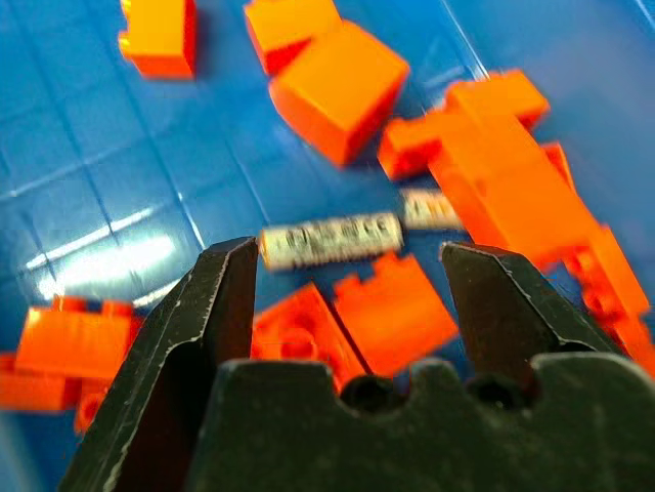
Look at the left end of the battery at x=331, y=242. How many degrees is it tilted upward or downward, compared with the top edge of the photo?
Down by 10 degrees

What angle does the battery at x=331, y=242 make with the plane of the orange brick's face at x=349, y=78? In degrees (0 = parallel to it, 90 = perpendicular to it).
1 degree

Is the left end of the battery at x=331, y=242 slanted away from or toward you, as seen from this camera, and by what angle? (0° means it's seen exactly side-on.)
Toward by 8 degrees

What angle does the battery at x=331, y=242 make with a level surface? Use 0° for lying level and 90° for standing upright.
0 degrees

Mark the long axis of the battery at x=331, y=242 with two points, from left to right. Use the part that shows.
x=260, y=254 and x=401, y=229

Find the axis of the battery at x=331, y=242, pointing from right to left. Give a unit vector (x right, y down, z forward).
(-0.98, 0.18, -0.12)

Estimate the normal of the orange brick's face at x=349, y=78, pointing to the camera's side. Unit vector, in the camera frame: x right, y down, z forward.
(0.06, -0.23, -0.97)

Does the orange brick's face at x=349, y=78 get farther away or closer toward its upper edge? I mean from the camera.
Farther away

